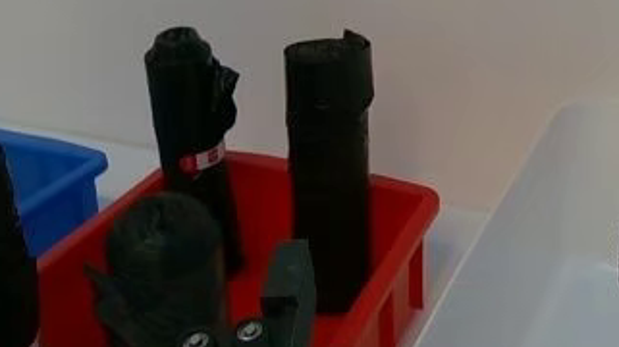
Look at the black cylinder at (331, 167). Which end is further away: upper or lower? Lower
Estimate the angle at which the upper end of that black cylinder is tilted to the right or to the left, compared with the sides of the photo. Left by 2 degrees
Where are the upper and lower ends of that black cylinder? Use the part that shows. (326, 32) and (337, 311)
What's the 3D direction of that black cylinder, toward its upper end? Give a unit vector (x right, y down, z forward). [-0.06, -0.88, -0.48]
